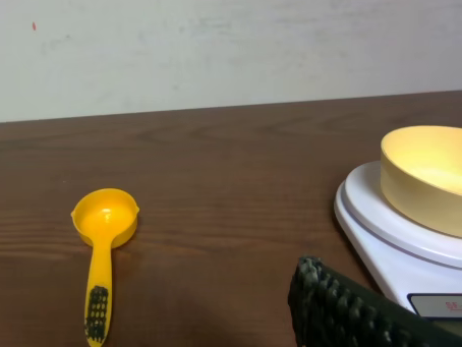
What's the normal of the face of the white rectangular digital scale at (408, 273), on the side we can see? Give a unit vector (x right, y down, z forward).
(0.06, -0.81, -0.58)
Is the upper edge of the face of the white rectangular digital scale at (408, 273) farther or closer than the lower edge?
farther
